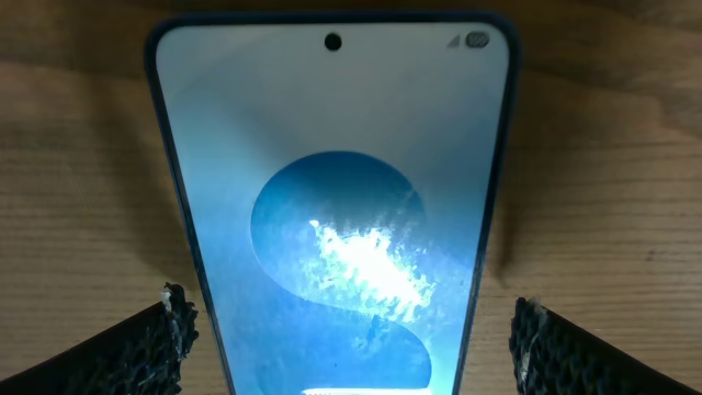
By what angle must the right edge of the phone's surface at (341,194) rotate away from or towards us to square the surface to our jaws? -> turn it towards us by 3 degrees
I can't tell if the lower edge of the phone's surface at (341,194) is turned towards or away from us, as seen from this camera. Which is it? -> away
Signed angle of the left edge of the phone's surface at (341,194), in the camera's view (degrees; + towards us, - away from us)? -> 1
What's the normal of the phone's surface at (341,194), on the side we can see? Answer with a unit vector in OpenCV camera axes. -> [0.05, 0.42, -0.91]
